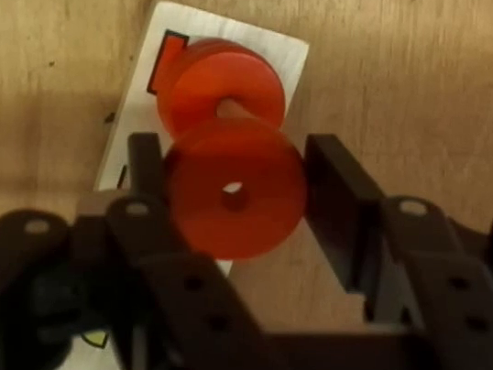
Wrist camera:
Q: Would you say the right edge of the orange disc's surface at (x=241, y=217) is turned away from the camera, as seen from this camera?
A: yes
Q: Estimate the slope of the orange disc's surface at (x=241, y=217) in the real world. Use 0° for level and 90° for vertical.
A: 7°
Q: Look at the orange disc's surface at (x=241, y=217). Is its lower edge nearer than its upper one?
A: no
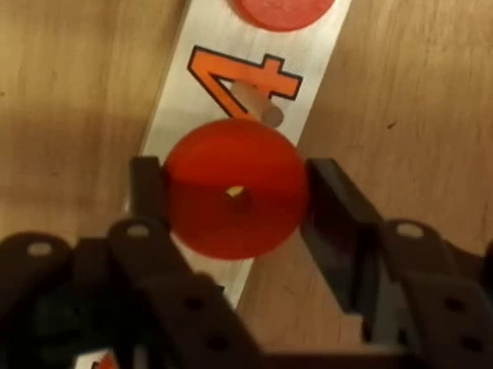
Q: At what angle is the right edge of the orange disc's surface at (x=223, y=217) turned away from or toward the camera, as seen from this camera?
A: away by 5°
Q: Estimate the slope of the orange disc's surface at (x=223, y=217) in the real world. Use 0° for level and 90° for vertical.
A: 12°
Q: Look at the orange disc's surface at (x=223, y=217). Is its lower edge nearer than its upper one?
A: no
